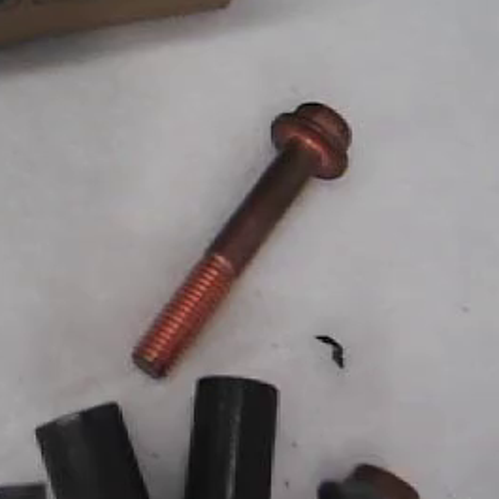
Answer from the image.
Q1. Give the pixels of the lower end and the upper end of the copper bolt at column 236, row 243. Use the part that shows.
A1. column 142, row 371 and column 334, row 110

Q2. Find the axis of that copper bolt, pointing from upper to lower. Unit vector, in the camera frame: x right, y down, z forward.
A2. [-0.53, 0.73, -0.43]

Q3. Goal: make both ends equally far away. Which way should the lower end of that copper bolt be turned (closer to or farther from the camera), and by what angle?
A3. Turn it 26° farther from the camera.

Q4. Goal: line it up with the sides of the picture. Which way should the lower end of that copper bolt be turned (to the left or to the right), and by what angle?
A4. Turn it 36° right.

